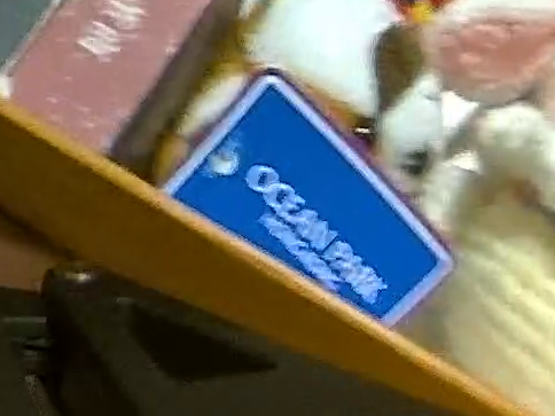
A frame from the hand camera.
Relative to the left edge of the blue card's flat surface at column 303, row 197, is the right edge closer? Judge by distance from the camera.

No

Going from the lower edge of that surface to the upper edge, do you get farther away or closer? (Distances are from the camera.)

Closer

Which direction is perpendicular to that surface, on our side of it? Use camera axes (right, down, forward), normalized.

x=0.21, y=0.29, z=-0.93

